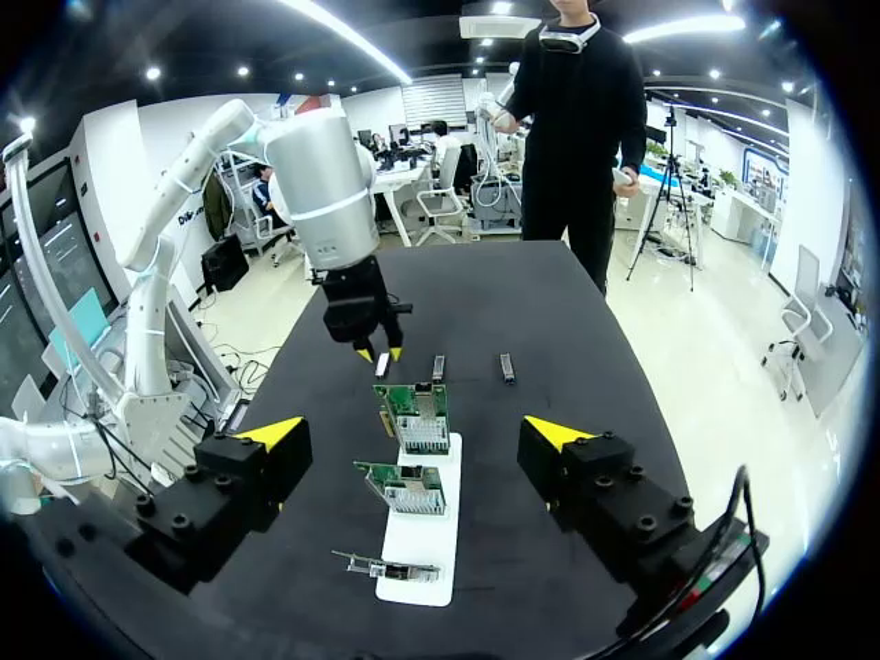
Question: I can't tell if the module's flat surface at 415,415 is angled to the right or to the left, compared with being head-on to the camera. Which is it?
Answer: left

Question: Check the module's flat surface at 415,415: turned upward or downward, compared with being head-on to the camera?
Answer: down

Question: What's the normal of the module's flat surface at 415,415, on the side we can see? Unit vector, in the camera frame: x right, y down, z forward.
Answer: [-0.09, 0.62, -0.78]

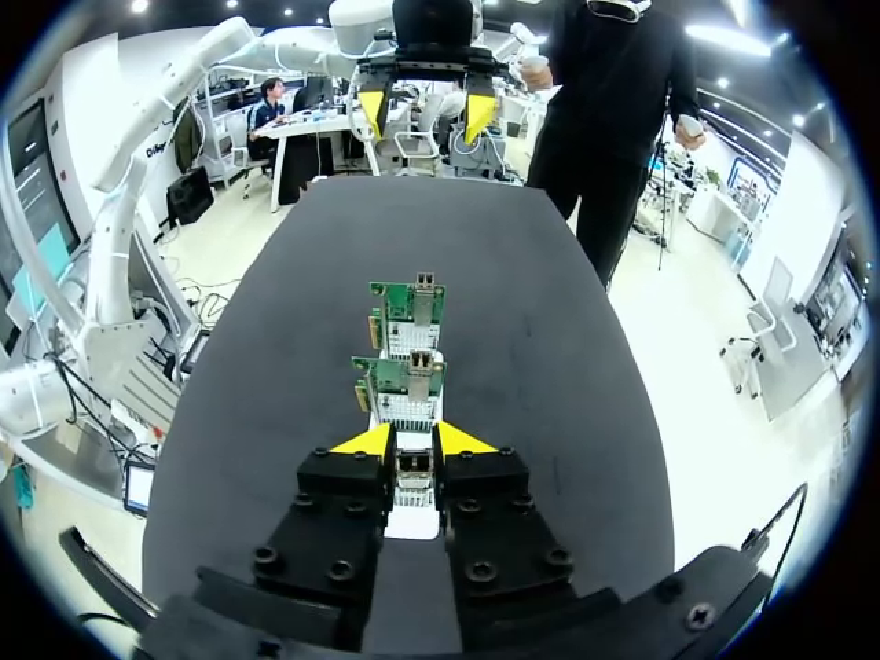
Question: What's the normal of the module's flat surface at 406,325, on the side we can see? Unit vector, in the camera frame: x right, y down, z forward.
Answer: [-0.05, 0.71, -0.70]

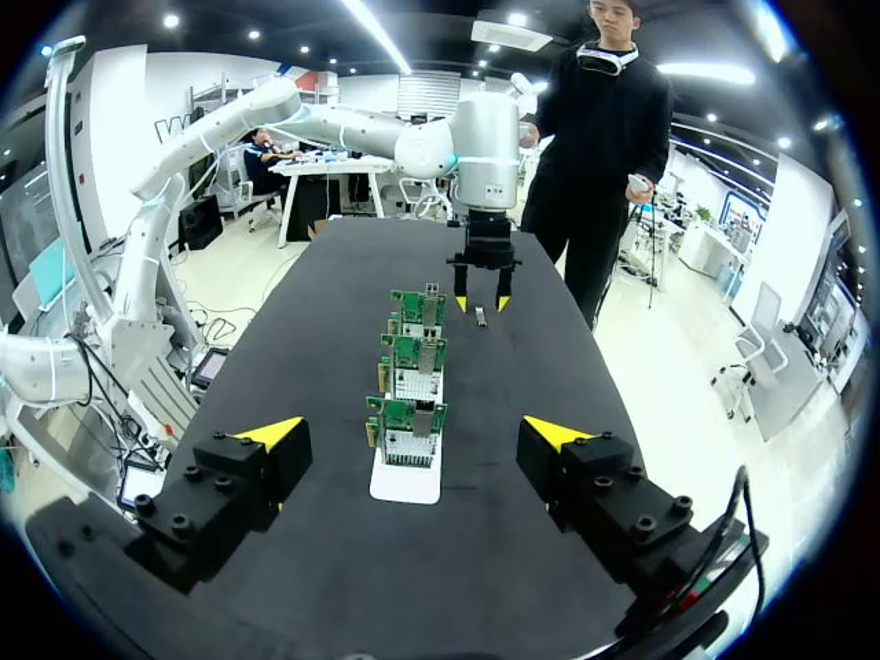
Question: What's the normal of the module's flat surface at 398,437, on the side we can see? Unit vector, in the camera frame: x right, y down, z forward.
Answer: [0.02, 0.61, -0.80]

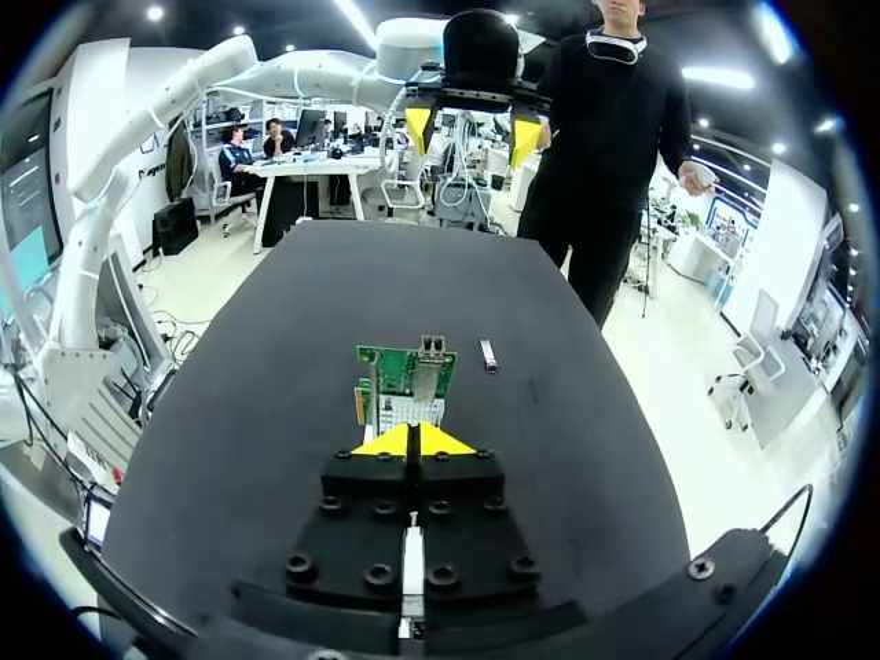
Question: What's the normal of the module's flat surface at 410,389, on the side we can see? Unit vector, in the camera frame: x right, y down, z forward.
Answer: [-0.13, 0.49, -0.86]

